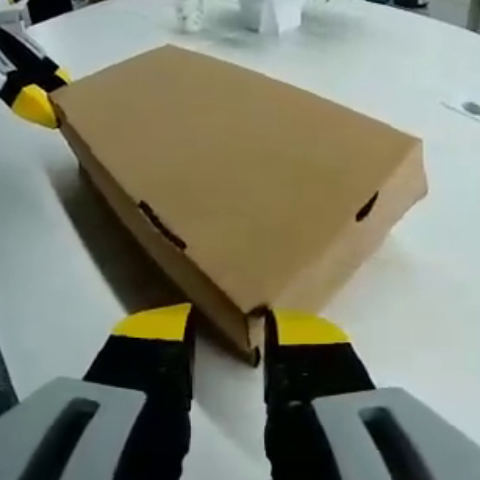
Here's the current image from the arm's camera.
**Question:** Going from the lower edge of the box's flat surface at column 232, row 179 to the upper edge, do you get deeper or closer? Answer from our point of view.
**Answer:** Deeper.

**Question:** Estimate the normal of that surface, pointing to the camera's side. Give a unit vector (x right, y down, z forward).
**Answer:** [-0.11, -0.59, -0.80]

